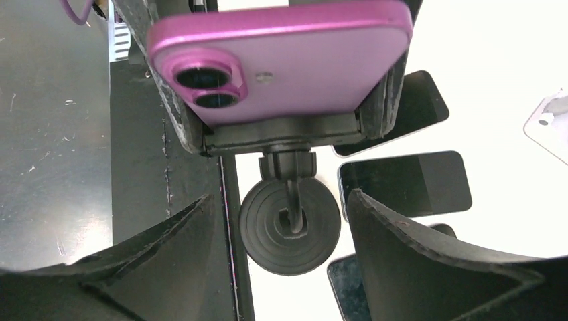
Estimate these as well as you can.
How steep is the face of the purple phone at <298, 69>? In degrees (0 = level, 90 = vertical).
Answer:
89 degrees
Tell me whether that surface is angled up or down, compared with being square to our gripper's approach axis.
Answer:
down
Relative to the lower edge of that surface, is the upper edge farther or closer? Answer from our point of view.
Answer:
closer
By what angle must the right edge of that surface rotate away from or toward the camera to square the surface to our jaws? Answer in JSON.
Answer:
{"turn": "toward", "degrees": 6}
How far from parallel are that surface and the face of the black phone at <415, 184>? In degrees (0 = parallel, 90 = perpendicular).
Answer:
89 degrees
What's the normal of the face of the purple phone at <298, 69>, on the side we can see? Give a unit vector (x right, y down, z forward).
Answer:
(0.11, 0.98, -0.19)
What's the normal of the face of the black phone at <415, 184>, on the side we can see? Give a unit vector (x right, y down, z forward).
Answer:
(0.00, -0.21, -0.98)
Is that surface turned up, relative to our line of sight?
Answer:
yes
